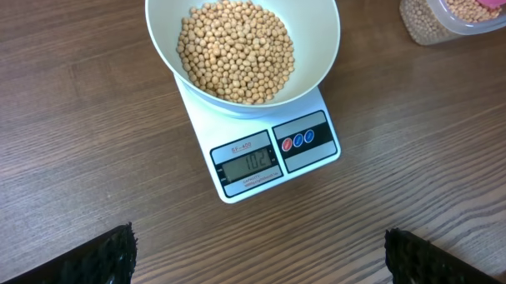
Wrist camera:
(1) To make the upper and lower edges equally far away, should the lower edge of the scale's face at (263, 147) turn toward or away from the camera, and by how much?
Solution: turn it 2° away from the camera
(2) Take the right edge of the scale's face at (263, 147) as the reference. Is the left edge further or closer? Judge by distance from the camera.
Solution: closer
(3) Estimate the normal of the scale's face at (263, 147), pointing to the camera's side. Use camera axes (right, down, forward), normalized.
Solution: (0.20, -0.06, -0.98)
